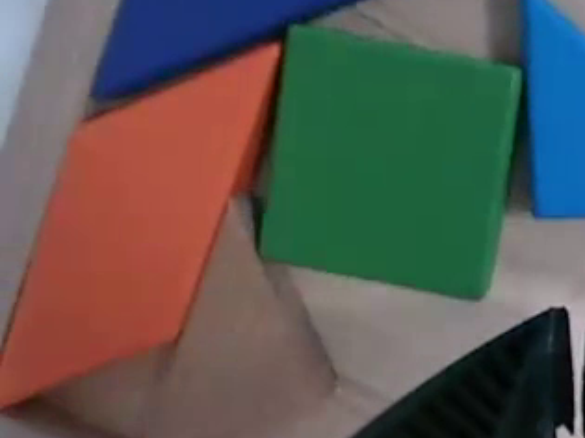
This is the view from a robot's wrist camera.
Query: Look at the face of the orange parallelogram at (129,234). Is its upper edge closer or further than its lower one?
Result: closer
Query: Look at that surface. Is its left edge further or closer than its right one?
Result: further
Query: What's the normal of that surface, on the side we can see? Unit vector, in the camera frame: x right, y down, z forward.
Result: [-0.40, 0.20, -0.89]
